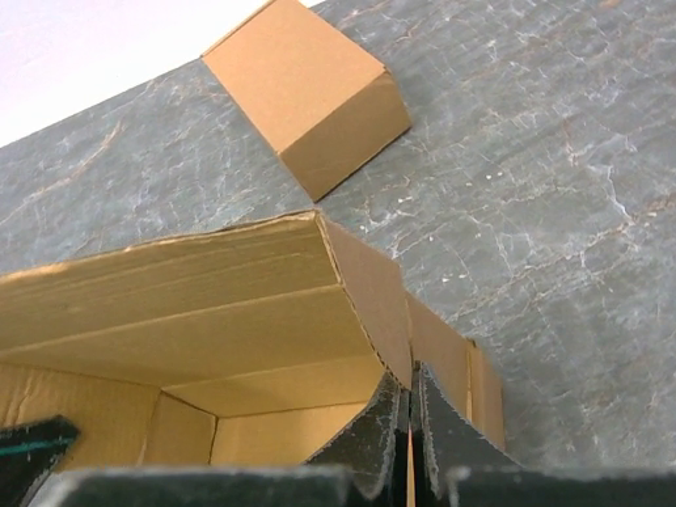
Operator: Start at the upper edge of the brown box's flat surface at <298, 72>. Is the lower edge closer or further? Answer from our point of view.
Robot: closer
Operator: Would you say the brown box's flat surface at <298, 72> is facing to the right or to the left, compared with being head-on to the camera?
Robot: to the left
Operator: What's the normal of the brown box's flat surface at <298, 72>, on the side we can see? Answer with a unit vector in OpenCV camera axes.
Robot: [-0.46, -0.53, -0.71]
